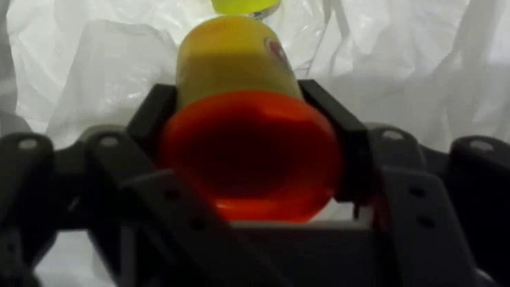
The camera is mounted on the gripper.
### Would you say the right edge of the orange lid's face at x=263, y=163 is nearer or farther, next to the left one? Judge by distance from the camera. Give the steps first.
Normal (right, down, forward): [0.15, 0.35, -0.93]
Result: farther

